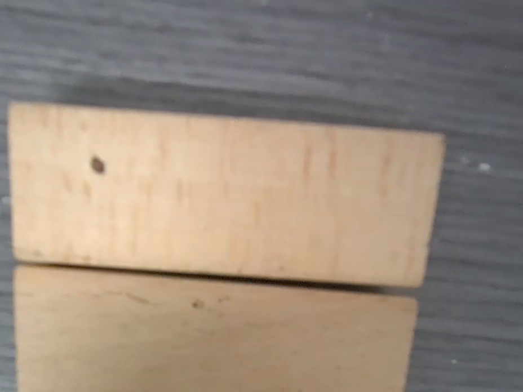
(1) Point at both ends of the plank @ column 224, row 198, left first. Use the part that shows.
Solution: column 6, row 183 and column 437, row 213
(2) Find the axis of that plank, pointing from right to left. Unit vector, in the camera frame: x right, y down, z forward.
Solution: x=-0.99, y=-0.08, z=-0.09
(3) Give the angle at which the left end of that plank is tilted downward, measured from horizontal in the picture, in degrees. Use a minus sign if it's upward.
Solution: -4
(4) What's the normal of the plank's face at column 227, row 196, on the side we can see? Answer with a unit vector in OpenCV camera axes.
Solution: x=0.10, y=-0.15, z=-0.98
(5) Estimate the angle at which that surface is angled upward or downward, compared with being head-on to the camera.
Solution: up by 9 deg
